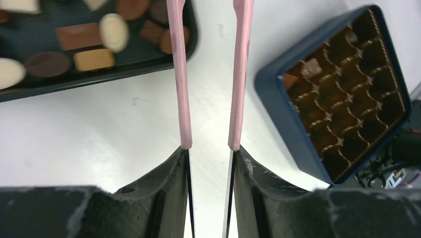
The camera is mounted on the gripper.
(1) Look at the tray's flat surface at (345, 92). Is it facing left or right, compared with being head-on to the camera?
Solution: Right
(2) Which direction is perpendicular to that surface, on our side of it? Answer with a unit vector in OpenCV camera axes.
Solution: (0.26, 0.16, -0.95)
